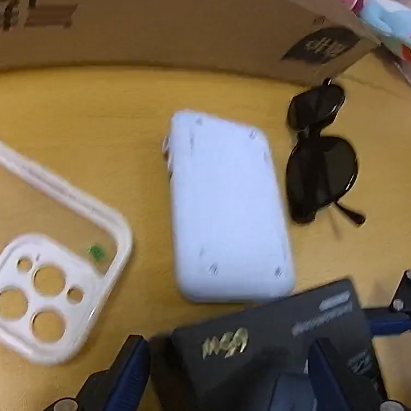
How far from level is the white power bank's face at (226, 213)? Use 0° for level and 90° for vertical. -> 5°.
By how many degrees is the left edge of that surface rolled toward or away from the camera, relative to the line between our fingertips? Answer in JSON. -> {"direction": "toward", "degrees": 24}
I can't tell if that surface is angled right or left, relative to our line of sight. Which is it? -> Right.
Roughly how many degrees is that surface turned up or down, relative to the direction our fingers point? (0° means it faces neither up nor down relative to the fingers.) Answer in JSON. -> {"direction": "up", "degrees": 37}
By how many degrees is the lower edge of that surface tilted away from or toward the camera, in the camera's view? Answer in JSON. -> {"direction": "toward", "degrees": 27}
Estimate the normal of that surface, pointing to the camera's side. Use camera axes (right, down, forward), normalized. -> [0.36, -0.44, -0.82]
